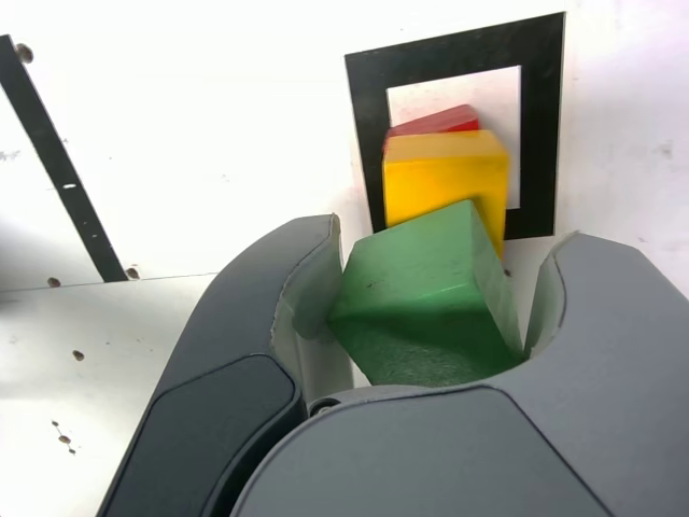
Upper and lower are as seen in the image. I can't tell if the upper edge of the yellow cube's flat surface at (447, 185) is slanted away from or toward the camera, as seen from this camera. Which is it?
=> Toward the camera
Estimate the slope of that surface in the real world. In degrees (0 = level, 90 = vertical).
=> 3 degrees
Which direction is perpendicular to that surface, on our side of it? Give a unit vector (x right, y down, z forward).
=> (-0.15, 0.43, -0.89)
